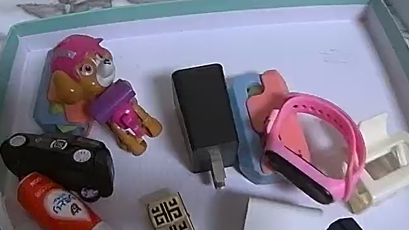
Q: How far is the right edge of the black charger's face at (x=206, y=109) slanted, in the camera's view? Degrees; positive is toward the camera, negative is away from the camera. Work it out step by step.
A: Normal (right, down, forward): [0.07, -0.43, -0.90]
Result: -5
